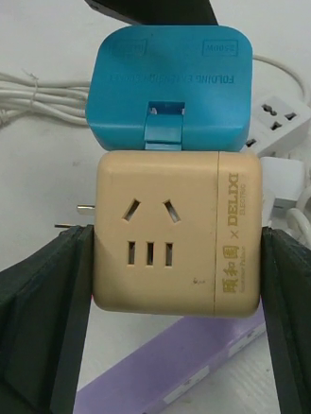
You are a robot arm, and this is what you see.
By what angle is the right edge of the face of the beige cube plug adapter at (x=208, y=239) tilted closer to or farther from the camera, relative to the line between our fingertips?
Closer to the camera by 7°
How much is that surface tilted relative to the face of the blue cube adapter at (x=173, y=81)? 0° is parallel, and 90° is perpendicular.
19°
